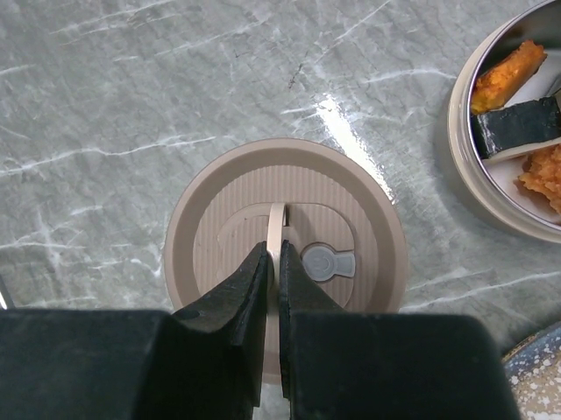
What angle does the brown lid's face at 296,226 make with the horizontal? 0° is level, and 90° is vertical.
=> 6°
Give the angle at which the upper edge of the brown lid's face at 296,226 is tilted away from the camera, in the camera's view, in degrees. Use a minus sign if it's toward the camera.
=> 2
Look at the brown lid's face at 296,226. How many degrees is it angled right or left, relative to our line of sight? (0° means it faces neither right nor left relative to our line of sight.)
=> Left by 3°
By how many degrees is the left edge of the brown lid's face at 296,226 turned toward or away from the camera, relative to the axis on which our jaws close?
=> Away from the camera by 4°
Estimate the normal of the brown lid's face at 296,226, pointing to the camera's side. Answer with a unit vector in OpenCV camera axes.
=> (-0.10, -0.07, -0.99)
